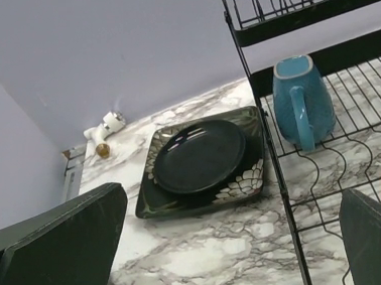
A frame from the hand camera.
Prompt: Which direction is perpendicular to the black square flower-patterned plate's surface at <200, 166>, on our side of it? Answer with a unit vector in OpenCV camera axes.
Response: [-0.35, -0.64, -0.68]

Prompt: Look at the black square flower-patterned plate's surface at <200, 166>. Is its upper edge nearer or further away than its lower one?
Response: further away

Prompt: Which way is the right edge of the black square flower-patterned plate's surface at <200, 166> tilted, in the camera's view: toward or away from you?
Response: toward me

